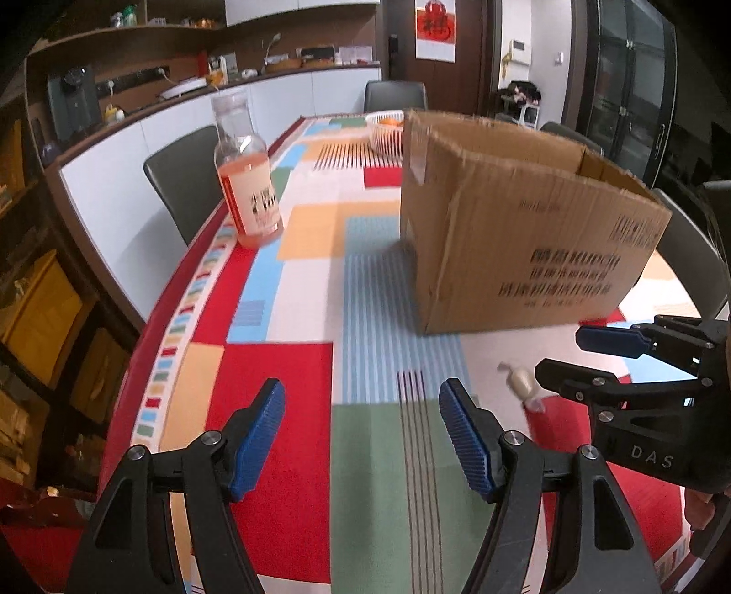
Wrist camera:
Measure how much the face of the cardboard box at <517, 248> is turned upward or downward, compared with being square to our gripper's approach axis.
35 degrees downward
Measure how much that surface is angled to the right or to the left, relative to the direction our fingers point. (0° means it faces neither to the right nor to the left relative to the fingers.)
1 degree to the right
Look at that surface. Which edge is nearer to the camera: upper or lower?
the upper edge
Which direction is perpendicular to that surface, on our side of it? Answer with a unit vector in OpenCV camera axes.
x=0.03, y=0.73, z=-0.68
